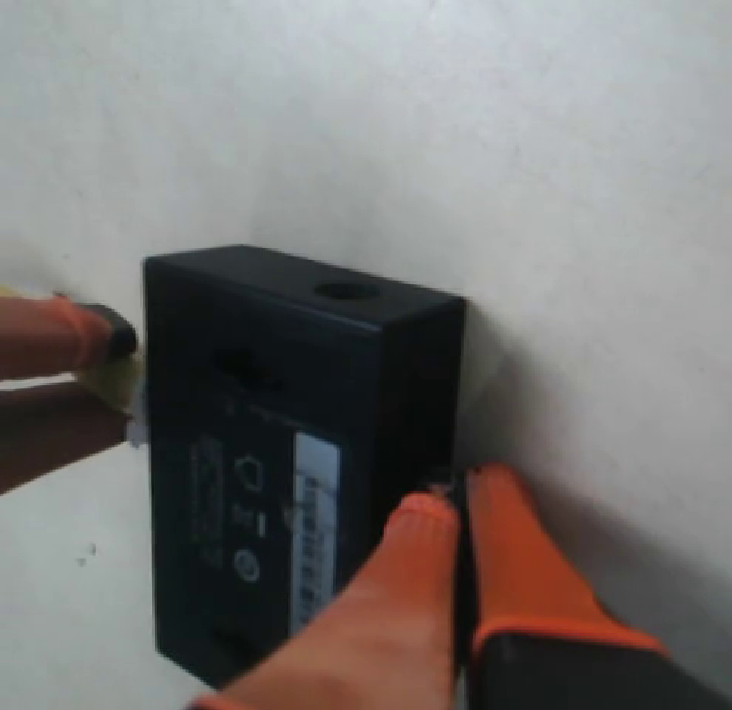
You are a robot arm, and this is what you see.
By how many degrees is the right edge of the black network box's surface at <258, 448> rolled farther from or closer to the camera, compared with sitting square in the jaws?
Closer to the camera by 33 degrees.
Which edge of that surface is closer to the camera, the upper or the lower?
The upper edge.
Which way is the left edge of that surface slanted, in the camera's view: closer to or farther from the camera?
Farther from the camera.
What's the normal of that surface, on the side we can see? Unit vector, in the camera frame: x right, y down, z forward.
[-0.65, 0.23, -0.73]
